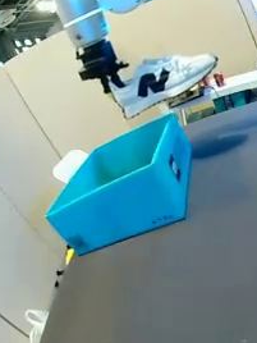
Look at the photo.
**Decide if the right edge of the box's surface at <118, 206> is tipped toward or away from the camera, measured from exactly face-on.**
toward the camera

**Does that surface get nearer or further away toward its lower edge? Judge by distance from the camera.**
further away

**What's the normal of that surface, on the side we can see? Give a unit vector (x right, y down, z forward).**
(-0.19, 0.49, -0.85)

